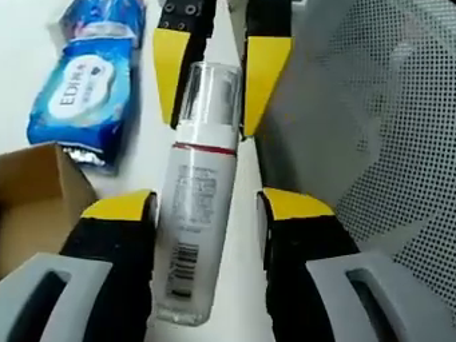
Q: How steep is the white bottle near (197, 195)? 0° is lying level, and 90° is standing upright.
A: 17 degrees
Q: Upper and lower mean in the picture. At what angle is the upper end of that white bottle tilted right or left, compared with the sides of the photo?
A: right by 8 degrees
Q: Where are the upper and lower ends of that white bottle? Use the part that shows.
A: (216, 62) and (177, 325)
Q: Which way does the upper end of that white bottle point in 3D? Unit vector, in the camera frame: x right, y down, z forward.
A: (0.11, -0.98, 0.15)
